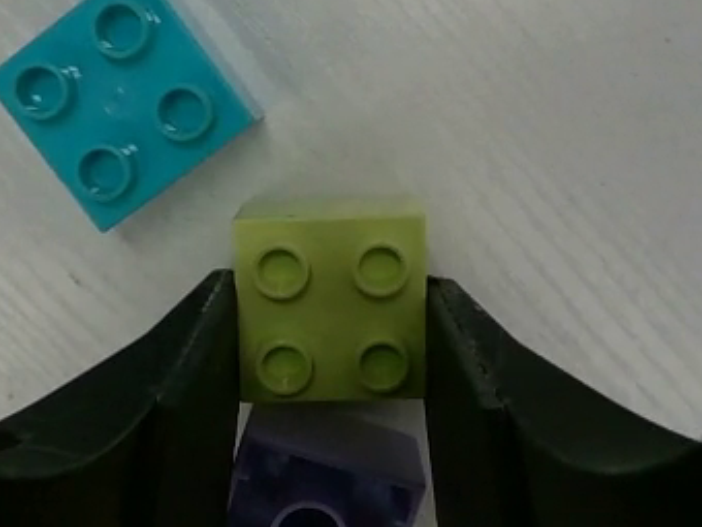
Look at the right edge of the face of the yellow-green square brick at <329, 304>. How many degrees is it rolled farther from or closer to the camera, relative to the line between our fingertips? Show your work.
Normal (right, down, forward): x=-0.03, y=0.16, z=-0.99
Line between the fingertips: x=1.00, y=-0.01, z=0.00
Result: closer by 2°
